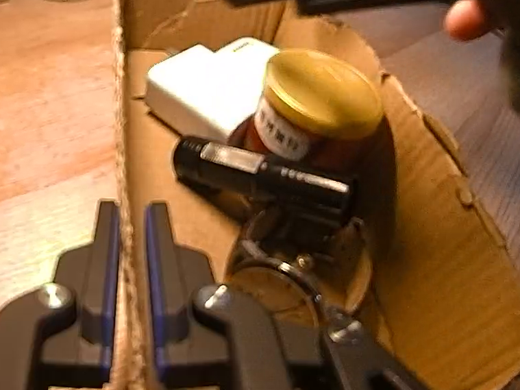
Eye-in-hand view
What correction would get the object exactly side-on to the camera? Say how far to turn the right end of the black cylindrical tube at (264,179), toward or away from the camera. Turn it away from the camera by 25°.
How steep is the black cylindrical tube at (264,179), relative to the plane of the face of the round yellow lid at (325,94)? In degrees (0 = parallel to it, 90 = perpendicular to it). 22°.
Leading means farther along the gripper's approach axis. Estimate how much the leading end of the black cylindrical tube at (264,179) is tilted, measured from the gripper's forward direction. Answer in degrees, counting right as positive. -44
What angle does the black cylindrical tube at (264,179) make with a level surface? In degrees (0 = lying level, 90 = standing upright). 21°.
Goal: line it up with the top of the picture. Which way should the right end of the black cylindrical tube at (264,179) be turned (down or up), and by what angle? Turn it up by 16°.
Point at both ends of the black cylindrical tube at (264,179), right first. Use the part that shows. (354,205) and (173,153)
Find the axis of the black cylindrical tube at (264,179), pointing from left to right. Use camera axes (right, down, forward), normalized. x=0.87, y=0.28, z=-0.40
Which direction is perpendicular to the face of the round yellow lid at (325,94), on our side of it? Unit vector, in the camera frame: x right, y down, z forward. x=0.28, y=-0.61, z=-0.74
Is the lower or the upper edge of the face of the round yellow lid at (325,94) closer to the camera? Lower.
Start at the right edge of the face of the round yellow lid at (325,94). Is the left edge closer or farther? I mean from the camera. Closer.
